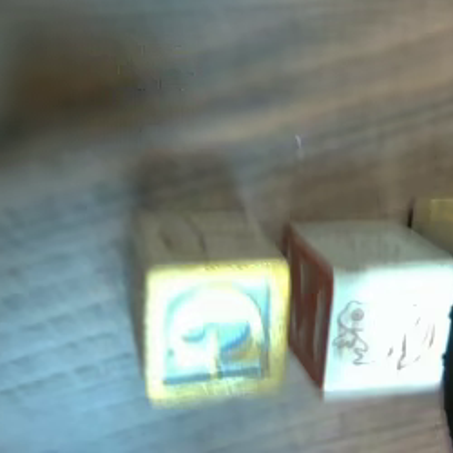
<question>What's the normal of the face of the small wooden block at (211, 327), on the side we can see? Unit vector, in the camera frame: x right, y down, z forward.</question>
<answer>(0.23, 0.34, -0.91)</answer>
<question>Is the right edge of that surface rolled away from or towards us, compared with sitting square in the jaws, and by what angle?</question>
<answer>12° away</answer>
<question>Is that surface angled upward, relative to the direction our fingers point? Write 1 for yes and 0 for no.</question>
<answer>1</answer>
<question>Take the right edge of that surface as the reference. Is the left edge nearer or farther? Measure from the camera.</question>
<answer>nearer</answer>
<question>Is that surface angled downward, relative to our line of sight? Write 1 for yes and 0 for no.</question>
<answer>1</answer>
